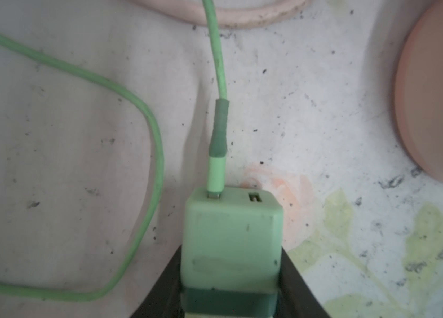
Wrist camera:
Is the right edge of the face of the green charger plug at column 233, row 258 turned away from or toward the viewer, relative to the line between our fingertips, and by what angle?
0 degrees.
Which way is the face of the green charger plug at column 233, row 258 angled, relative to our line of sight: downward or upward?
Down.
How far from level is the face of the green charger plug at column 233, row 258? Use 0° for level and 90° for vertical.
4 degrees.
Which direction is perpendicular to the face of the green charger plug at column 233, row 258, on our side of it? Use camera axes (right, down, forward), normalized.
x=-0.03, y=0.08, z=-1.00
